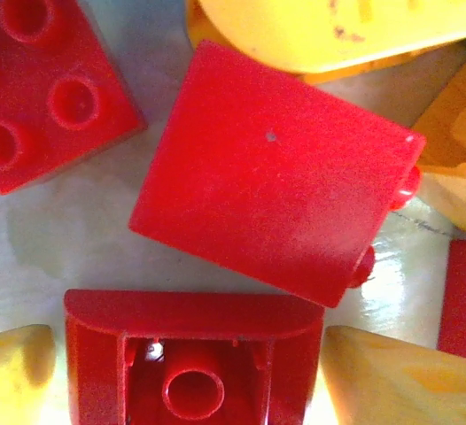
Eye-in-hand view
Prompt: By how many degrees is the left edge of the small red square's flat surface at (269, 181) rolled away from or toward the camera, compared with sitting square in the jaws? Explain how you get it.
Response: Normal (right, down, forward): (0.12, 0.20, -0.97)
Line between the fingertips: (0.99, 0.01, 0.13)
Result: 0 deg

